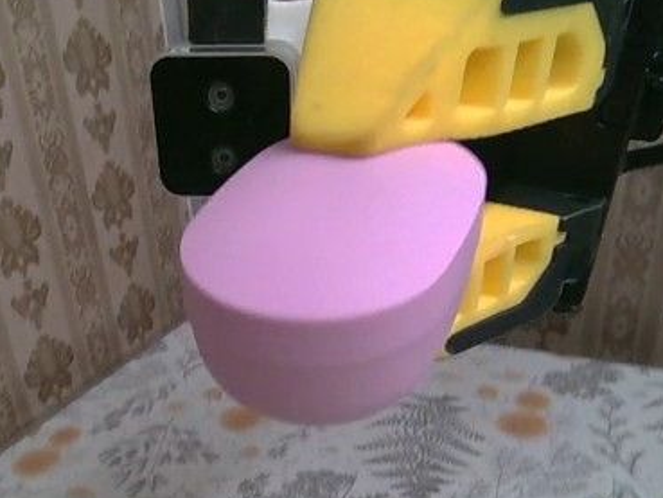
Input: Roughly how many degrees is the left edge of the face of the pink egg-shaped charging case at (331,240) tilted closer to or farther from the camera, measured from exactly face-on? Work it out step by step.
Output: Normal (right, down, forward): x=-0.03, y=-0.78, z=-0.63
Result: farther from the camera by 3 degrees
